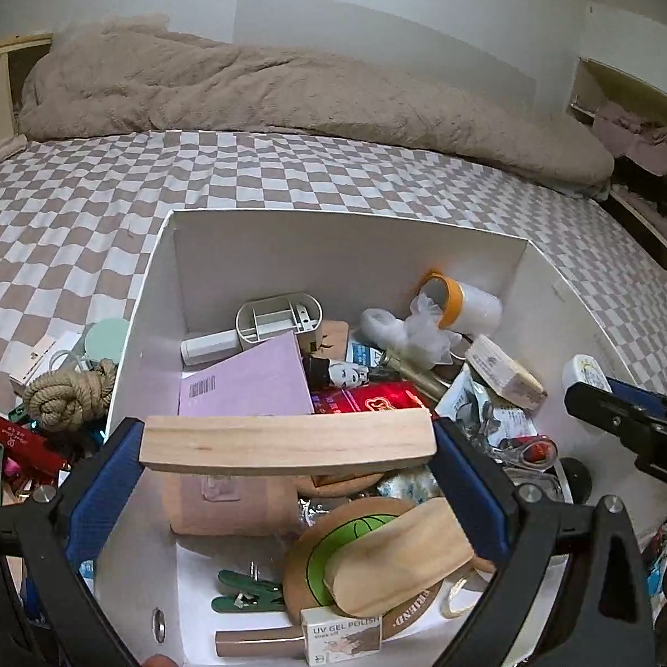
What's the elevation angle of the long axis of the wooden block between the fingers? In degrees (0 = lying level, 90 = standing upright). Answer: 9 deg.
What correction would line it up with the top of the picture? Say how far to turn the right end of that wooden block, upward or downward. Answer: Turn it down by 2 deg.
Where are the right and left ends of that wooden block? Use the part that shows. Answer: x=434, y=432 and x=140, y=444
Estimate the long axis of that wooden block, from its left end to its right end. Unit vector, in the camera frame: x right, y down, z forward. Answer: [0.99, -0.05, 0.12]
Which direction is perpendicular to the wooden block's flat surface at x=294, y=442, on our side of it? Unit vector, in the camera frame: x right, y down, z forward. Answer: [0.06, -0.61, -0.79]
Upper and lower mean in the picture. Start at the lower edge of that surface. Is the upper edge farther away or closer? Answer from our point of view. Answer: Farther away.
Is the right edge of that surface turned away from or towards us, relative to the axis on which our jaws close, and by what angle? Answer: Towards by 4 deg.
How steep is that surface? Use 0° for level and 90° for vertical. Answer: 10 deg.
